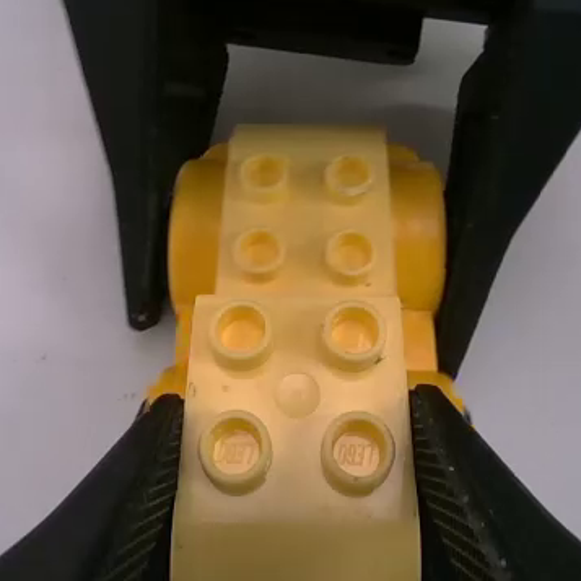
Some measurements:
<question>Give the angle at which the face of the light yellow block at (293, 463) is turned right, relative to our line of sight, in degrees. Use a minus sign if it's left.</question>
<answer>-3</answer>
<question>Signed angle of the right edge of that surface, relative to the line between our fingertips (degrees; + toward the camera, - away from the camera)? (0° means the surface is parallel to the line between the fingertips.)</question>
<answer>3</answer>
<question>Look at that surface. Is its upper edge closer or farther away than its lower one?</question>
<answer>Farther away.</answer>
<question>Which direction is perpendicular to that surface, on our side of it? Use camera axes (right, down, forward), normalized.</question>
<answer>x=-0.06, y=-0.43, z=-0.90</answer>
